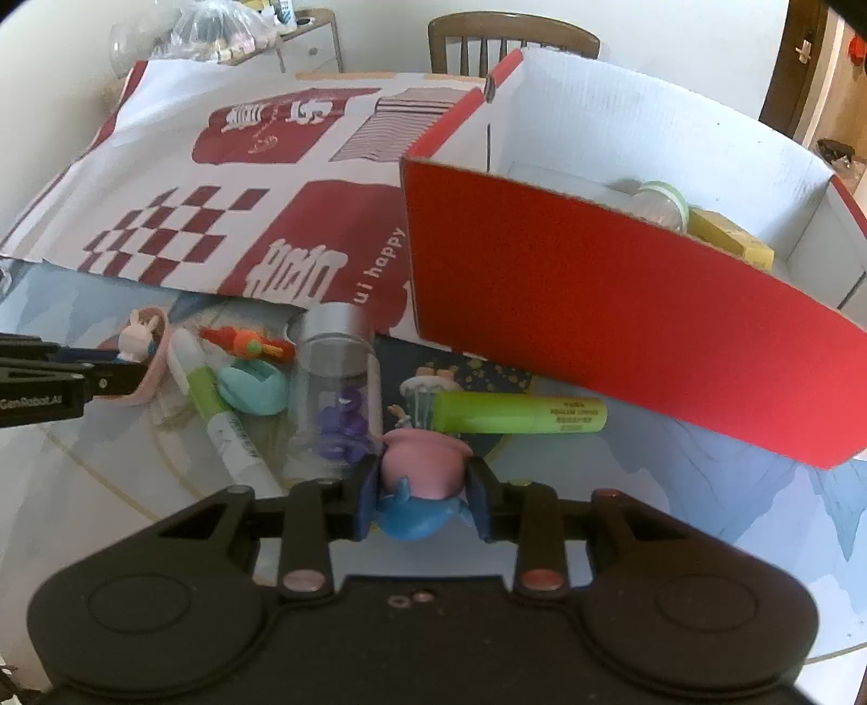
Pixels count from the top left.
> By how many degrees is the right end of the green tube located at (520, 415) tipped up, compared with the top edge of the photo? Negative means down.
-1
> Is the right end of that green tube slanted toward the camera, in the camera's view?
Nope.
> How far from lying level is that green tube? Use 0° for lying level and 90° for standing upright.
15 degrees.
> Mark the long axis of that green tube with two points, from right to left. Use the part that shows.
(607, 416) and (432, 412)
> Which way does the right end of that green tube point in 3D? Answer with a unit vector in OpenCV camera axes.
x=0.97, y=0.07, z=0.23
